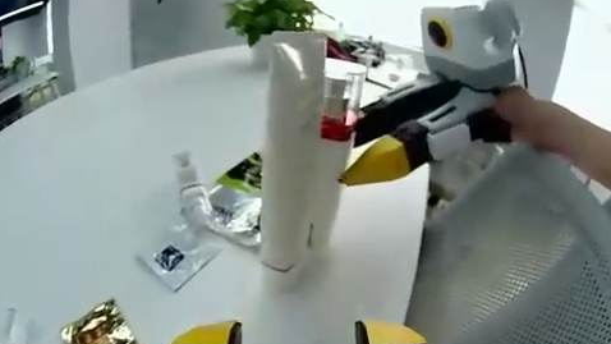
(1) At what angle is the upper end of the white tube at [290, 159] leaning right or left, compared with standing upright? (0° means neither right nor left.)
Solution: 1 degree left
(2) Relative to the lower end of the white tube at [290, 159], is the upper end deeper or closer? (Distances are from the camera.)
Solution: closer
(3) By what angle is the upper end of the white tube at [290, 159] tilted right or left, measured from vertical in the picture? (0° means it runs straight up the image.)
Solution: 5 degrees right
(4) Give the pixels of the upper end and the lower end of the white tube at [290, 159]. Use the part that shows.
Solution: [301, 31] and [280, 289]
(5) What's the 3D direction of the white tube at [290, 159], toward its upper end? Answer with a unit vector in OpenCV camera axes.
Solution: [0.10, -0.84, -0.53]
